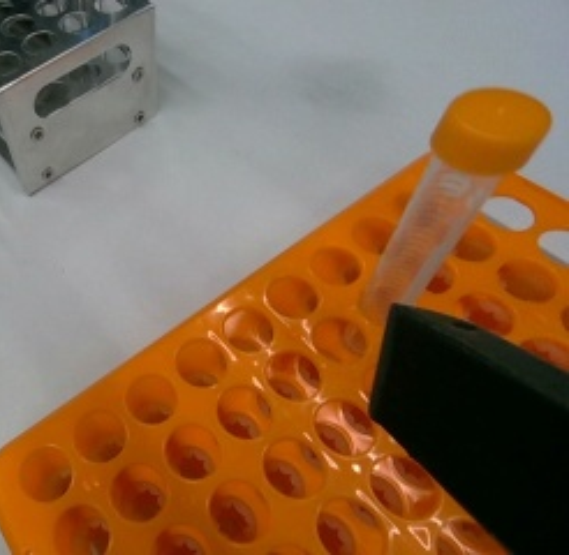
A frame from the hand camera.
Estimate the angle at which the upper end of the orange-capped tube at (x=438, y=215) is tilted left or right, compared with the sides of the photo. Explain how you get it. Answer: Ends: upper (x=517, y=91); lower (x=372, y=319)
Result: right by 32°
